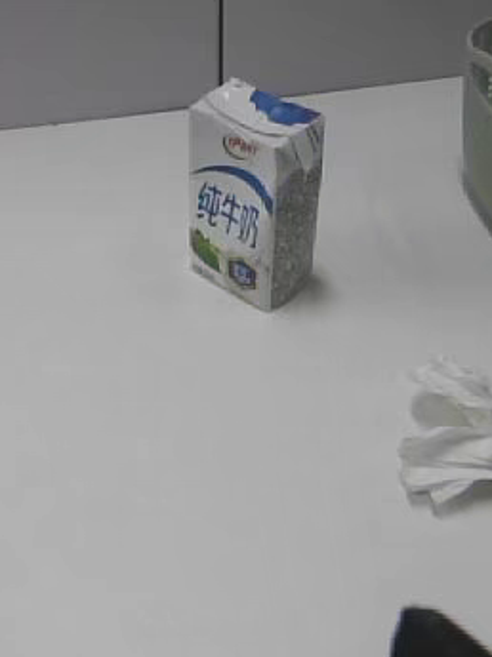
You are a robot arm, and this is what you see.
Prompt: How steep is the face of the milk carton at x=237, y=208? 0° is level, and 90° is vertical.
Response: 89°.

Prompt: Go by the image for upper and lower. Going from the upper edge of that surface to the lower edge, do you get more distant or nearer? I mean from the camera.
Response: More distant.

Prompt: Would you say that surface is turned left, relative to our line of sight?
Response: Yes.

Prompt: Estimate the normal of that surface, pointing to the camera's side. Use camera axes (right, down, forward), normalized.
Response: (-0.69, 0.45, -0.57)

